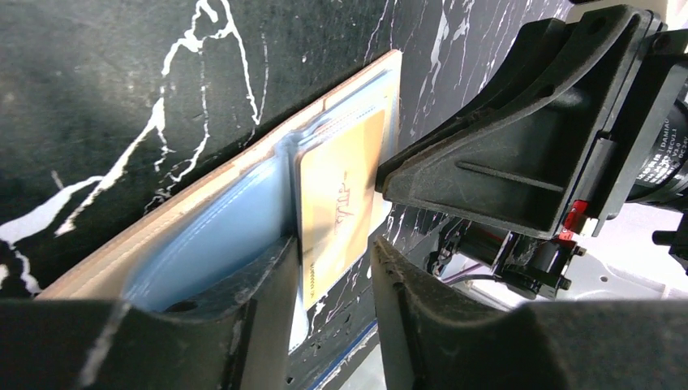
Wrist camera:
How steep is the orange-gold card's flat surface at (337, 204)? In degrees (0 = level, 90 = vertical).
3 deg.
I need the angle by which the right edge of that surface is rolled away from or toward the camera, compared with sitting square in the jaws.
52 deg away.
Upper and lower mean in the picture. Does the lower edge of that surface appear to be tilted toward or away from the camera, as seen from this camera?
Away.
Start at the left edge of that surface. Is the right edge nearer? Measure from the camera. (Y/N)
N
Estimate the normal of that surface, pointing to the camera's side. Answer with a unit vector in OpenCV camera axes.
[0.80, 0.36, -0.48]
